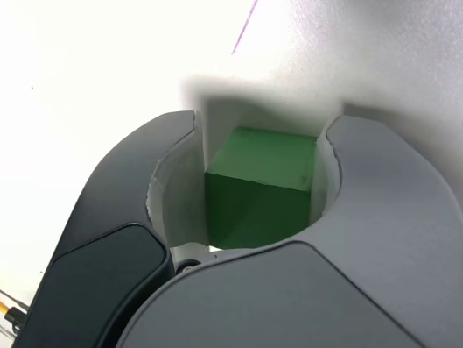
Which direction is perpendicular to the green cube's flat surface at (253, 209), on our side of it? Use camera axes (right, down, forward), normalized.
(-0.20, 0.44, -0.88)
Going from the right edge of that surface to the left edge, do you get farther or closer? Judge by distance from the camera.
farther
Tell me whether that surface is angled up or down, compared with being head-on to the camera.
down
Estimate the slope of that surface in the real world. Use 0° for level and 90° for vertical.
11°
